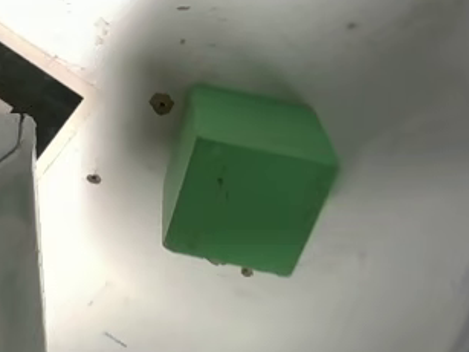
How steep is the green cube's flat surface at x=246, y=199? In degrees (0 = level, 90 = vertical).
1 degree.
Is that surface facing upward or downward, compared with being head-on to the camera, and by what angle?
32 degrees downward.
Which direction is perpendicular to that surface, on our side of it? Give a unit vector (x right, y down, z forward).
[0.09, 0.49, -0.87]
